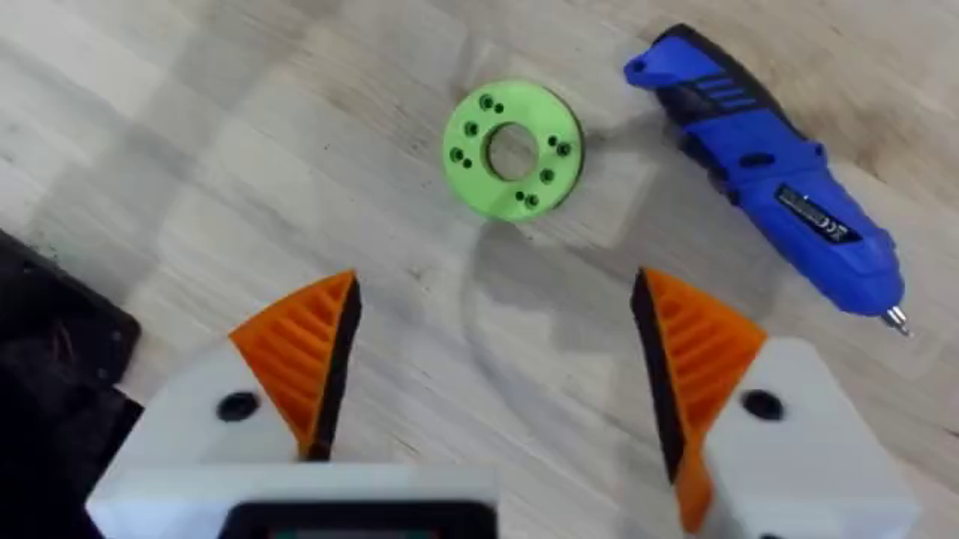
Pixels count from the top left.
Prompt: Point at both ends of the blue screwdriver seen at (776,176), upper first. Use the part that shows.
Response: (664,31) and (901,338)

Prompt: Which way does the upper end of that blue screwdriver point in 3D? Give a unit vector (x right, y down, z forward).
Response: (-0.61, -0.79, 0.00)

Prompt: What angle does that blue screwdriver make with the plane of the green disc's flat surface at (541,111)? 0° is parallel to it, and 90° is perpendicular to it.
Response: 2°

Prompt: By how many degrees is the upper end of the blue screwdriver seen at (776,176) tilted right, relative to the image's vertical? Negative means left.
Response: -38

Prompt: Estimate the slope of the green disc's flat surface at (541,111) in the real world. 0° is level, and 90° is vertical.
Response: 1°

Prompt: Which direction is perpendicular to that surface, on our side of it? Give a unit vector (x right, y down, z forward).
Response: (-0.22, 0.20, -0.95)

